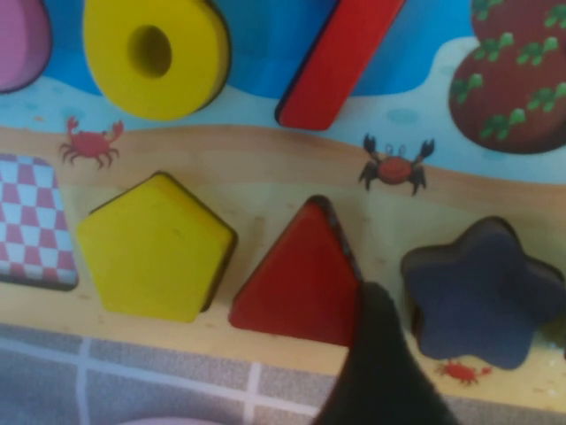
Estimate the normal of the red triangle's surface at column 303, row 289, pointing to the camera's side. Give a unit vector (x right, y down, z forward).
[-0.13, 0.22, -0.97]

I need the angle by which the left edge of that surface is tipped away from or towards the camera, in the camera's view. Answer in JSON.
{"direction": "away", "degrees": 6}

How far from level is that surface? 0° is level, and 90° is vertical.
7°

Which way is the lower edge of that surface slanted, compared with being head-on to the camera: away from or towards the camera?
away

